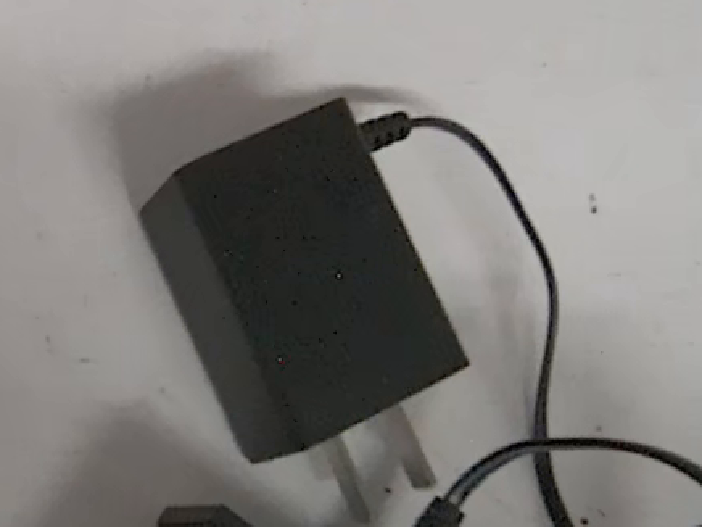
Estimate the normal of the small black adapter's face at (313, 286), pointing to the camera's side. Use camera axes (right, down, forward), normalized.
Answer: (0.42, -0.23, -0.88)
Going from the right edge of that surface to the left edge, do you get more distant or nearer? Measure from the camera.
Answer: Nearer
